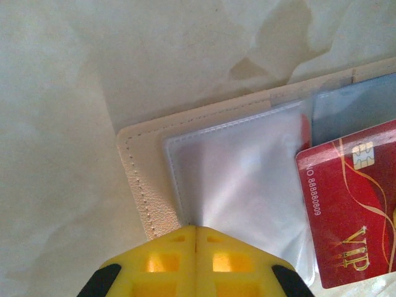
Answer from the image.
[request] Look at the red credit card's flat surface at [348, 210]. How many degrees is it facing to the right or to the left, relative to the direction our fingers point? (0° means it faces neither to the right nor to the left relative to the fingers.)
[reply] to the right by 2°
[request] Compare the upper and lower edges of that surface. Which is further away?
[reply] the lower edge
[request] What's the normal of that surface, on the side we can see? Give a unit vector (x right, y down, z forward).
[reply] (0.05, 0.33, -0.94)
